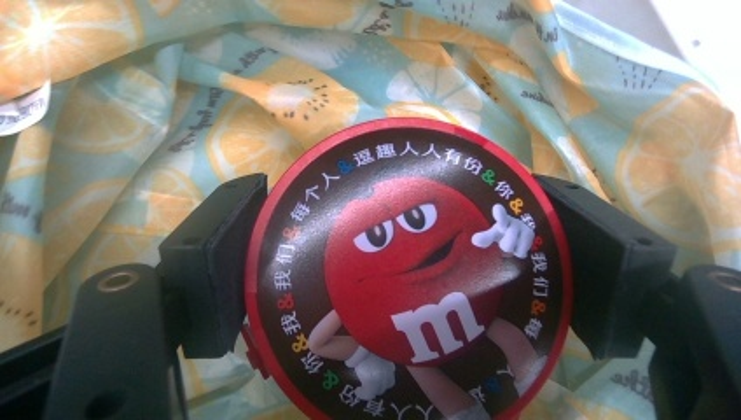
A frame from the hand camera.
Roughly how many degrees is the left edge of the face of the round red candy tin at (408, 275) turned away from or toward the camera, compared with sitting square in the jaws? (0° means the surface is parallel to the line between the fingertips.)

3 degrees toward

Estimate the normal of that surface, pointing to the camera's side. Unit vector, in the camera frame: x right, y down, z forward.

x=0.06, y=-0.10, z=-0.99

